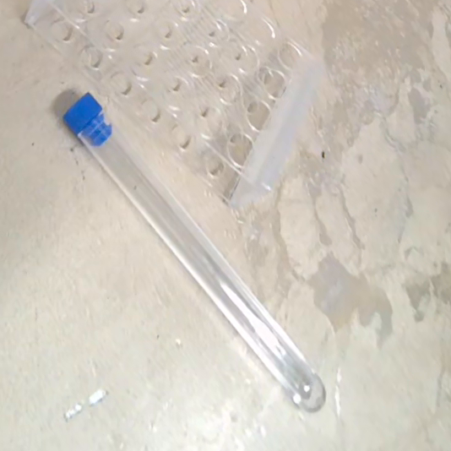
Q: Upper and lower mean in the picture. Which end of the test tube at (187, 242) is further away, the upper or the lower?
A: Lower
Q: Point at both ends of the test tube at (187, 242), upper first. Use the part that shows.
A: (71, 106) and (323, 404)
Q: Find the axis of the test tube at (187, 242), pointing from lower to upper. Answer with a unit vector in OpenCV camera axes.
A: x=-0.68, y=-0.68, z=-0.26
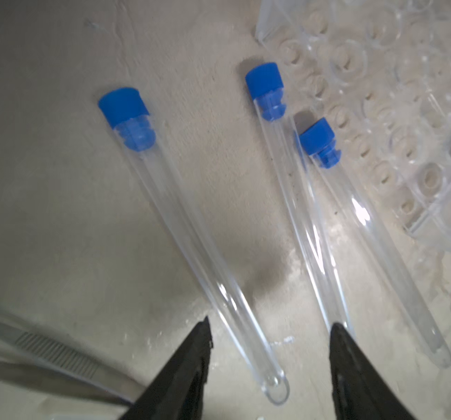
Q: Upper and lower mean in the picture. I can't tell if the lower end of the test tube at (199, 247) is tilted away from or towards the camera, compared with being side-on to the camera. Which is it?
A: Away
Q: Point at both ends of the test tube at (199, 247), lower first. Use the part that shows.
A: (284, 402) and (113, 90)
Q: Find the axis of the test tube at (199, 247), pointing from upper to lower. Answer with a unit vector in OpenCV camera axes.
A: x=0.46, y=0.87, z=0.16
